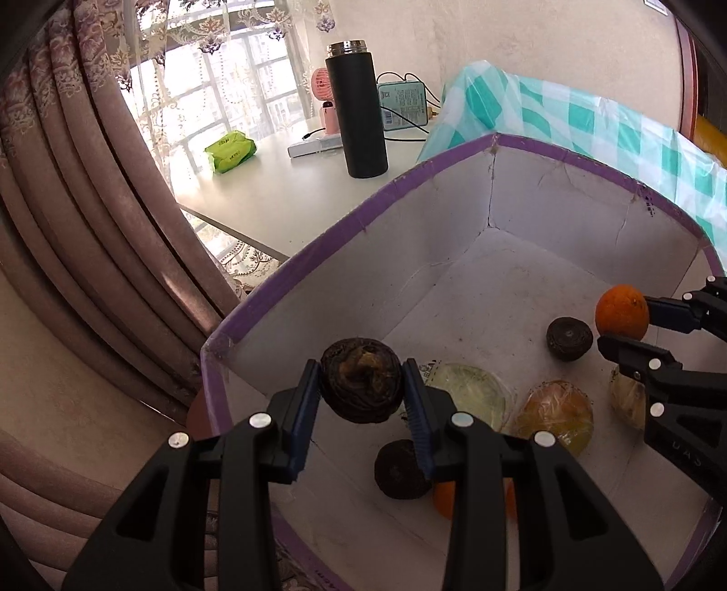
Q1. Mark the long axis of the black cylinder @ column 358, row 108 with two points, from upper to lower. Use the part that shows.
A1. column 346, row 41 and column 369, row 177

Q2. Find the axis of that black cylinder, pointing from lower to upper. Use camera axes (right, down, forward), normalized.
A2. (-0.14, -0.68, -0.72)

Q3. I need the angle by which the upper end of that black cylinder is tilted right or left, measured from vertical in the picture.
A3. 10° left

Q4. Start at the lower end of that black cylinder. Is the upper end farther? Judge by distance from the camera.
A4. No

